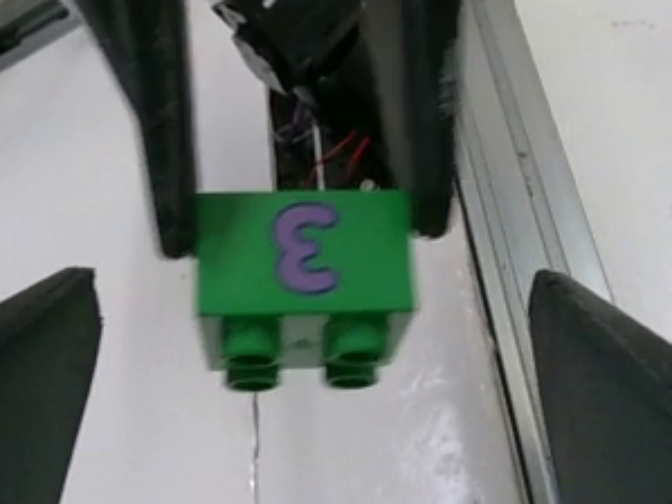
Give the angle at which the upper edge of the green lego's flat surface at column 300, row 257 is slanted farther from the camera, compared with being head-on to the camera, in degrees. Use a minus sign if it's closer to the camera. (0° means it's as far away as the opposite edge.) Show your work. Normal (right, down, forward): x=0.06, y=-0.29, z=-0.96
Result: 17
